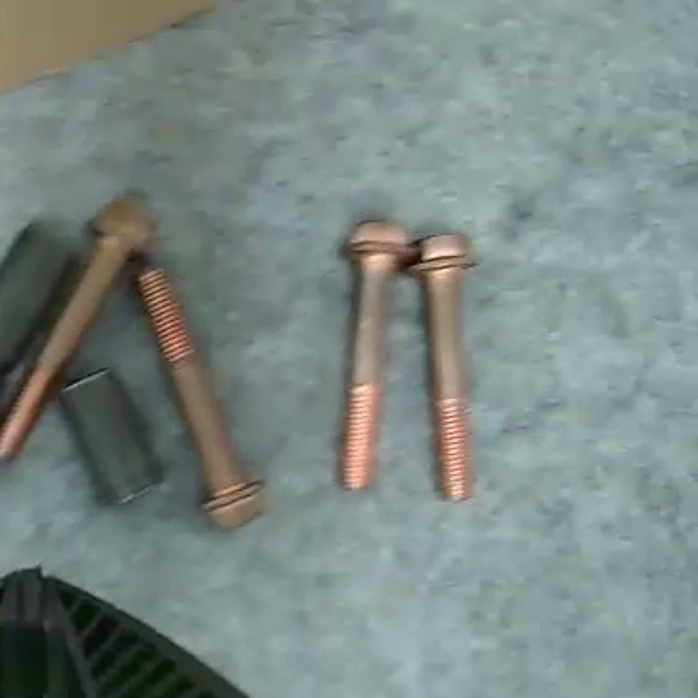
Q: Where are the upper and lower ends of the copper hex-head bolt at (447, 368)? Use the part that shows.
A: (437, 235) and (457, 499)
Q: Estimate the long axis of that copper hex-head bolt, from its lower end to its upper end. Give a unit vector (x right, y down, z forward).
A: x=-0.10, y=-1.00, z=0.02
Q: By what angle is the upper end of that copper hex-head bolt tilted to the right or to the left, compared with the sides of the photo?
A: left by 4 degrees
